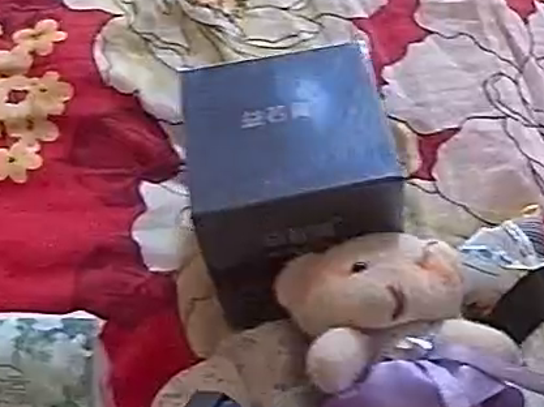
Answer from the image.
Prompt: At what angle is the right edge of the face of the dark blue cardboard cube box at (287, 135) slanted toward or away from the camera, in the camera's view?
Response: 8° toward

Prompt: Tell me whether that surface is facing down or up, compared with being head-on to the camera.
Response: up

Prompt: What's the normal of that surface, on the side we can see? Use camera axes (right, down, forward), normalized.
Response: x=-0.13, y=-0.60, z=-0.79

